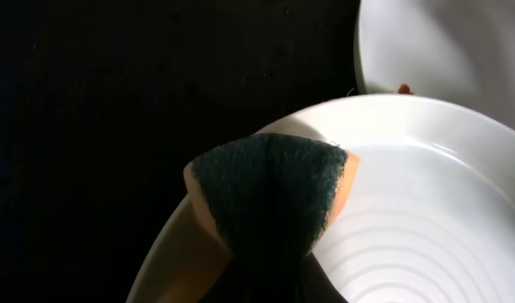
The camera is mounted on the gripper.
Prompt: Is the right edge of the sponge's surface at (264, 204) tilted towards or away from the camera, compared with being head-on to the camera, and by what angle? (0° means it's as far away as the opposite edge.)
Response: Towards by 5 deg

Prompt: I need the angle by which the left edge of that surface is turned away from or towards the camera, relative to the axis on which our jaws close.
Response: Away by 4 deg

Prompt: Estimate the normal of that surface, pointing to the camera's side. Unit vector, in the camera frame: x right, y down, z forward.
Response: [-0.11, -0.27, -0.96]

